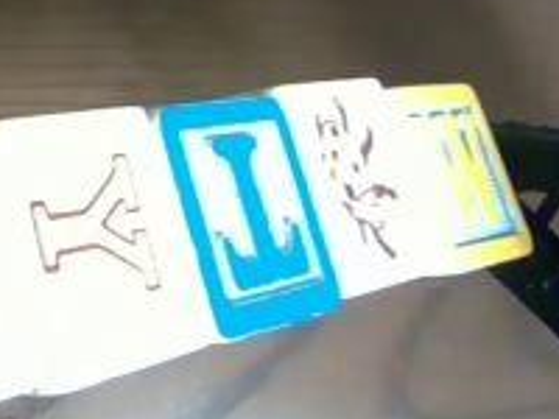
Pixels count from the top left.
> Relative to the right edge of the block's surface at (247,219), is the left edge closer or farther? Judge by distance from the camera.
closer
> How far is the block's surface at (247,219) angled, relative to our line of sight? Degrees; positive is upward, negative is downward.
8
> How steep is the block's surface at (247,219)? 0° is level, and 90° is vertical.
10 deg
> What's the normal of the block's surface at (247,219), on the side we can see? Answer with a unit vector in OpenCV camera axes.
[0.85, -0.09, -0.53]
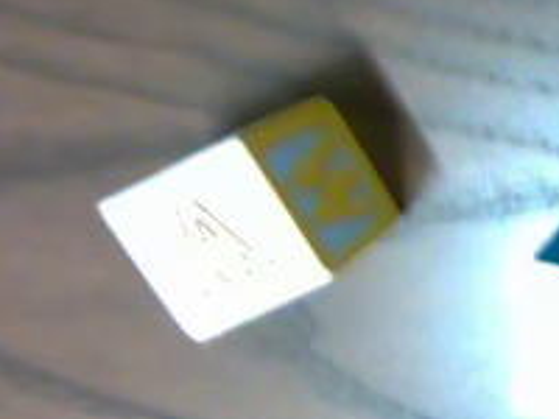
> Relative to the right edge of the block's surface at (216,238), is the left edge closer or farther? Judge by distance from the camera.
farther
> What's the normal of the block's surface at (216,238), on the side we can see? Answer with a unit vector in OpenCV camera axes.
[-0.46, 0.34, -0.82]
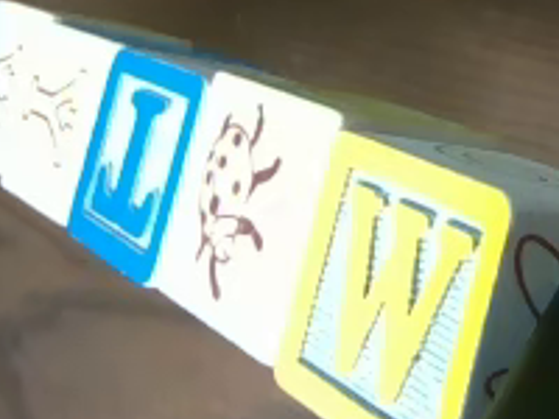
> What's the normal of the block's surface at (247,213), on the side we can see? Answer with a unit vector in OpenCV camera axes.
[-0.80, -0.05, -0.59]
